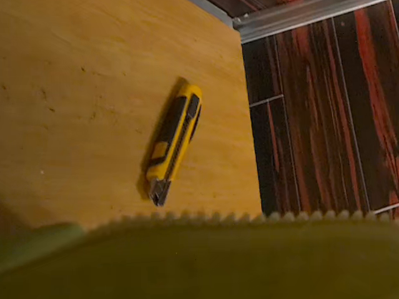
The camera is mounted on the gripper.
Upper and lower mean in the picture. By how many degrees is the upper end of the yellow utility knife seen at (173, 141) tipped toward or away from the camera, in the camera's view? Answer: Away by 38°
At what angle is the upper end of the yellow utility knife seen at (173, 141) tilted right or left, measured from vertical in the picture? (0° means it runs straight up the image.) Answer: Right by 20°
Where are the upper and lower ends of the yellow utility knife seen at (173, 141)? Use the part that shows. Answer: (194, 82) and (149, 205)
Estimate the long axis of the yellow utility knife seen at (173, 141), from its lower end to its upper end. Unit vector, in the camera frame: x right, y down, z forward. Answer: (0.19, -0.78, 0.60)
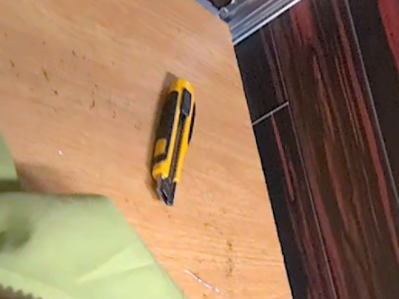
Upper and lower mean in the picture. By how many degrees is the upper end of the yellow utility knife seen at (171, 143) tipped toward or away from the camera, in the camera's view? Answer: Away by 46°
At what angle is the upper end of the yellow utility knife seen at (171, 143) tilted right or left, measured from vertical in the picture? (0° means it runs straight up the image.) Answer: Right by 11°
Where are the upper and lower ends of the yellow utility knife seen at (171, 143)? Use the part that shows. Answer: (184, 80) and (159, 203)
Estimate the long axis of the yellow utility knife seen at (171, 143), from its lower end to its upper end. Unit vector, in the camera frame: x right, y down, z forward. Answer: (0.14, -0.69, 0.71)
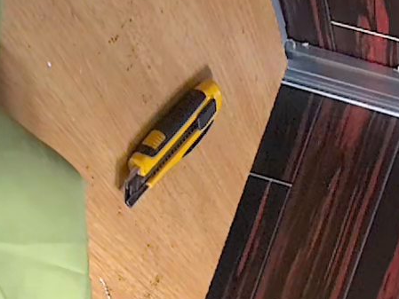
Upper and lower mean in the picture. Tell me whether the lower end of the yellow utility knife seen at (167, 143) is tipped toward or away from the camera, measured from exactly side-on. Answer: Toward
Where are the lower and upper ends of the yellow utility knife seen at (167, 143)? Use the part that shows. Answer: (119, 197) and (217, 86)
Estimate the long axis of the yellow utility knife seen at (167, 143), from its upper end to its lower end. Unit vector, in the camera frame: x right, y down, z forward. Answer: (-0.50, 0.51, -0.70)
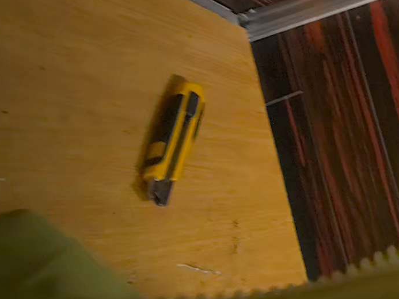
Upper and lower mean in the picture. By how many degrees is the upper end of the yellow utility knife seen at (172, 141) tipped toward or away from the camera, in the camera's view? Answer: Away by 37°
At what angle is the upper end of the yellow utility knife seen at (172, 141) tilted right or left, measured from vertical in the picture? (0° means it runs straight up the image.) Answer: Right by 19°
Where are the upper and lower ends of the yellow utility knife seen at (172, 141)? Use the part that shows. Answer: (192, 82) and (150, 205)
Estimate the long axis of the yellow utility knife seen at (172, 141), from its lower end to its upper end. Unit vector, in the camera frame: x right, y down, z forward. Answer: (0.16, -0.79, 0.59)
